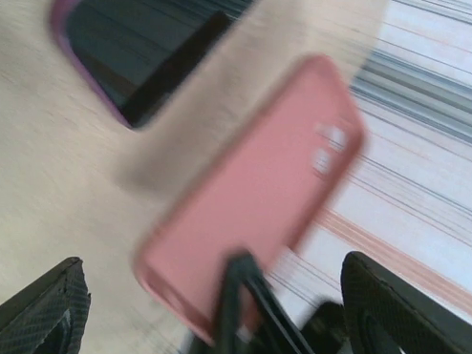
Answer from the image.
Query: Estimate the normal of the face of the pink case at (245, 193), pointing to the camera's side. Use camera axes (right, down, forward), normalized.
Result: x=0.60, y=0.19, z=-0.78
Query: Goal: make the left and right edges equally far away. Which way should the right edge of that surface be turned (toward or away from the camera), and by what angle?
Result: turn it 40 deg toward the camera
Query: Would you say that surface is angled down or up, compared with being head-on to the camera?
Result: down
